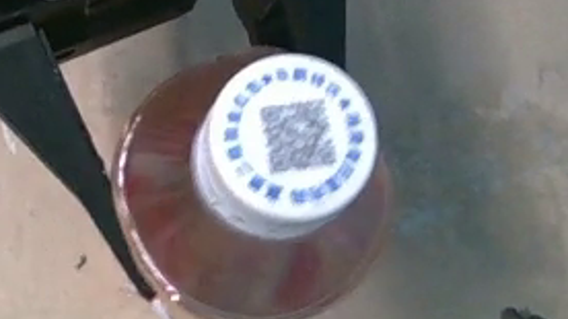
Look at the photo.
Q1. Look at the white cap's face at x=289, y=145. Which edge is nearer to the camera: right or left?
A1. The left edge.

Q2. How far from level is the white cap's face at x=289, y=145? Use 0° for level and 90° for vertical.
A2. 6 deg.

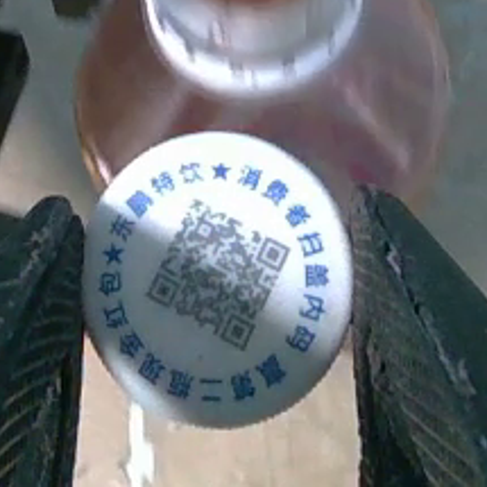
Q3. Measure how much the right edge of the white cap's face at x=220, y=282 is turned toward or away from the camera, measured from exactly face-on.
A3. 3 deg toward the camera.

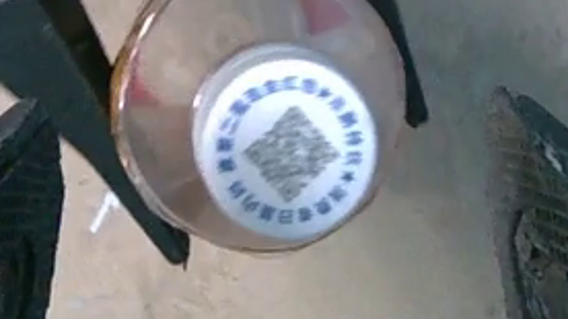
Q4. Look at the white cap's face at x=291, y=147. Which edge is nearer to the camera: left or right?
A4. The left edge.

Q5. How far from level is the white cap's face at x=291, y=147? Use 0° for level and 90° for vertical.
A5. 30 deg.

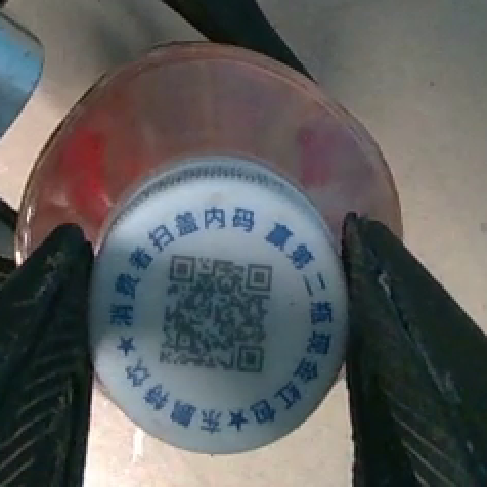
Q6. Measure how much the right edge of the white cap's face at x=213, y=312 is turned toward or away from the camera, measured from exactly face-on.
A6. 1 deg away from the camera.

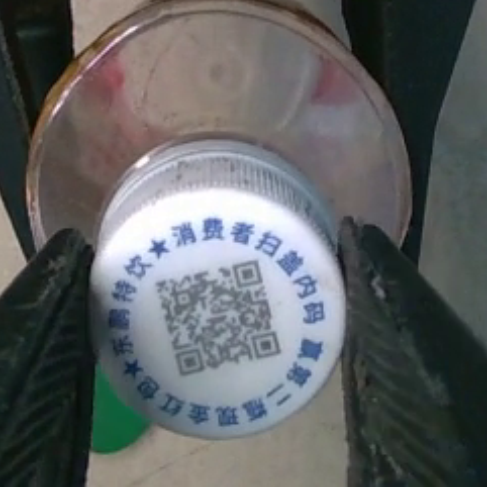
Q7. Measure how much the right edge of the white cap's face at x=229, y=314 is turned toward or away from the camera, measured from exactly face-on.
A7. 1 deg away from the camera.

